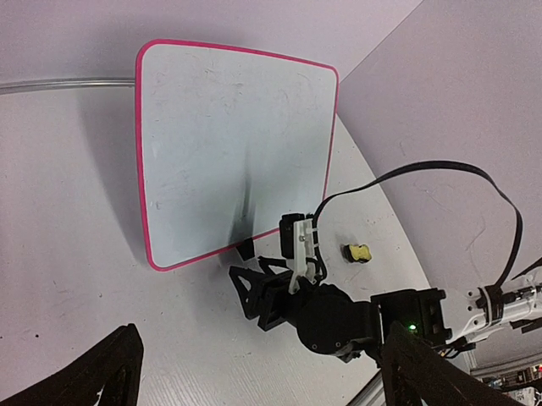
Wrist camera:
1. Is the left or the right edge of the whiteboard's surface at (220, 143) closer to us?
the left edge
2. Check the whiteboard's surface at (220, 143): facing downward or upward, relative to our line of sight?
downward
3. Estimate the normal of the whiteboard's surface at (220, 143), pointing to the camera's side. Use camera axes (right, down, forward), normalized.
[0.71, 0.36, -0.60]
